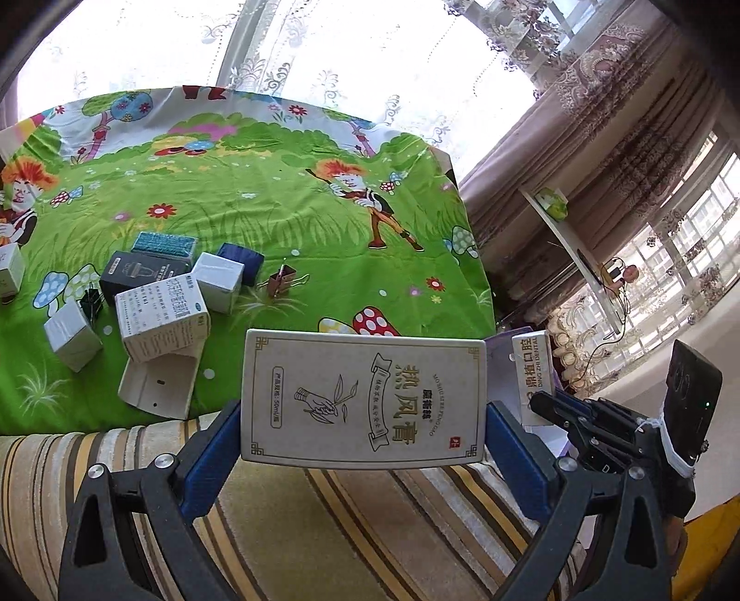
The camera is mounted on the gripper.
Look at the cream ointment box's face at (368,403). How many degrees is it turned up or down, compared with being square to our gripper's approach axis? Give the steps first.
Normal (right, down, forward): x=0.11, y=-0.32, z=-0.94
Fingers: x=-0.03, y=-0.20, z=0.98
Result: Up by 30°.
